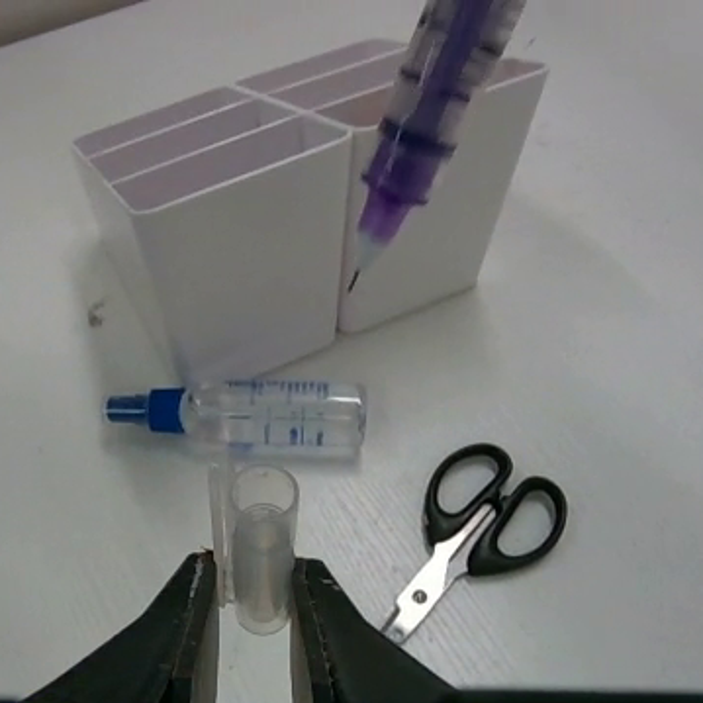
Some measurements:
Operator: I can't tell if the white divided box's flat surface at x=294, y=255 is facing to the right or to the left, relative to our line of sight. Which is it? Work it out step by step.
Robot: Normal (right, down, forward): x=0.50, y=0.72, z=-0.49
Result: Right.
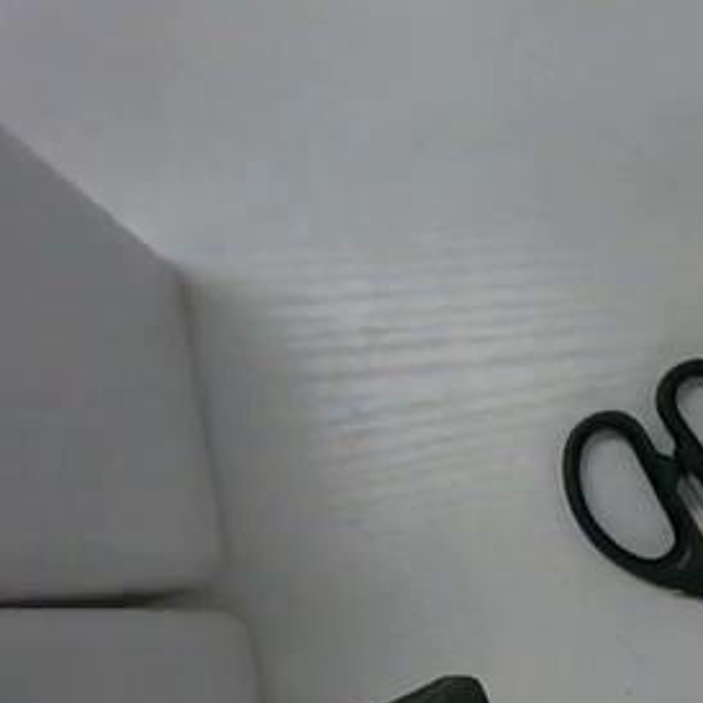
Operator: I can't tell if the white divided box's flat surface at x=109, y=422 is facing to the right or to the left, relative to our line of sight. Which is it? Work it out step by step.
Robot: Normal (right, down, forward): x=0.97, y=-0.14, z=-0.17
Result: Right.
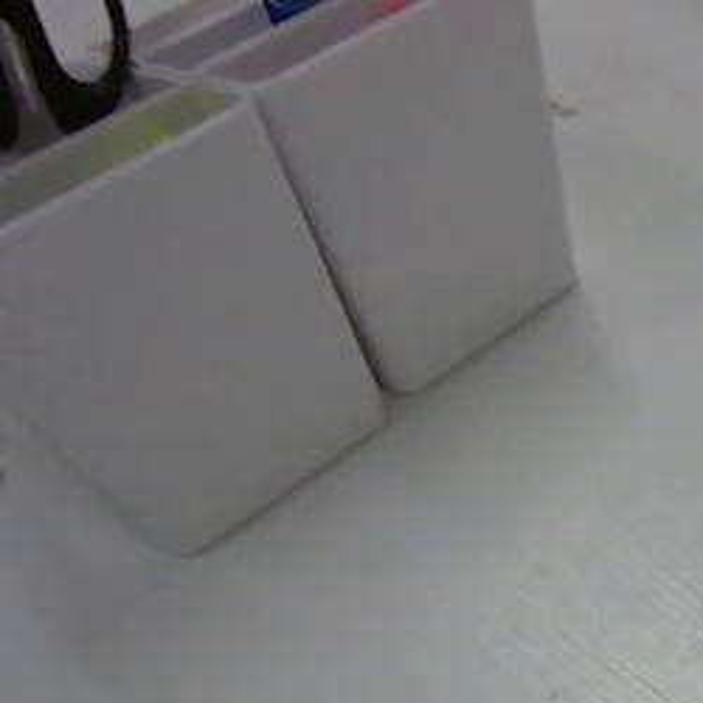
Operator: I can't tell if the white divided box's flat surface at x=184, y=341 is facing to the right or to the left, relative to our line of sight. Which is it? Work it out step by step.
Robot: Normal (right, down, forward): x=0.55, y=0.52, z=-0.65
Result: Right.
